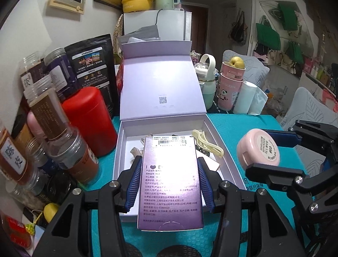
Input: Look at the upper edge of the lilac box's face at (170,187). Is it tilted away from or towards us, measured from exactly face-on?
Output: Away
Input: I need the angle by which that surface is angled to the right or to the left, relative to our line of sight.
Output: 2 degrees right
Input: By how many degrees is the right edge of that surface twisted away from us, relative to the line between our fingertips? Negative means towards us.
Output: 0
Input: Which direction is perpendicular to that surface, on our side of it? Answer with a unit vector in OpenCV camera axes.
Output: [0.03, -0.66, -0.75]
